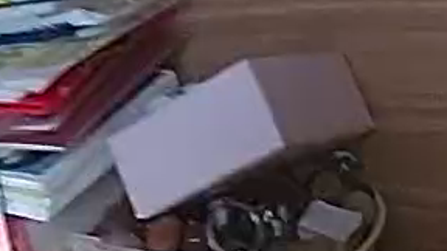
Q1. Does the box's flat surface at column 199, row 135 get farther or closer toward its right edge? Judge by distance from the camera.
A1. Closer.

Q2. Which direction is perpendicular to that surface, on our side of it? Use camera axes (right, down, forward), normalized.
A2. (-0.53, 0.15, -0.83)

